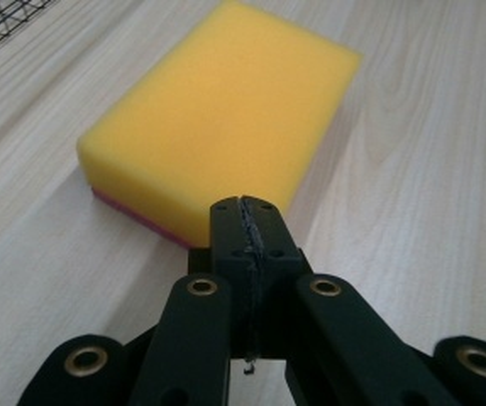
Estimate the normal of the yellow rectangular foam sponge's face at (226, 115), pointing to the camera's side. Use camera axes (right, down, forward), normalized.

x=0.20, y=-0.48, z=-0.85

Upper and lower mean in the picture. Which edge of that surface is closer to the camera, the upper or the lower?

Lower

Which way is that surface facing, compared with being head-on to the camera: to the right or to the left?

Right

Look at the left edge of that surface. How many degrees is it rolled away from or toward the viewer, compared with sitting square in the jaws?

7° toward

